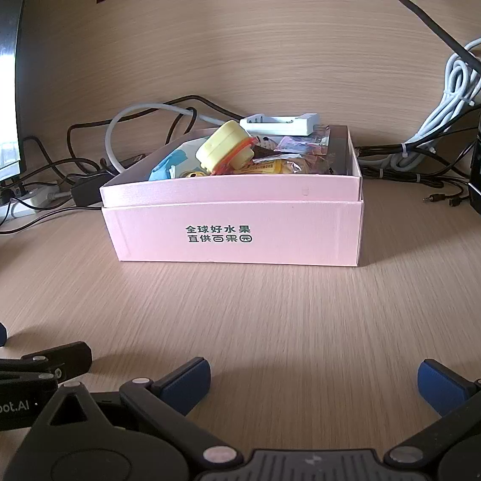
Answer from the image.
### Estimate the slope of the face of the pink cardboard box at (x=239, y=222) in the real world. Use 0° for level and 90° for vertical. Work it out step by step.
Normal (right, down, forward): x=-0.25, y=0.49, z=-0.83
Up: x=-0.13, y=-0.86, z=-0.49
Result: 89°.

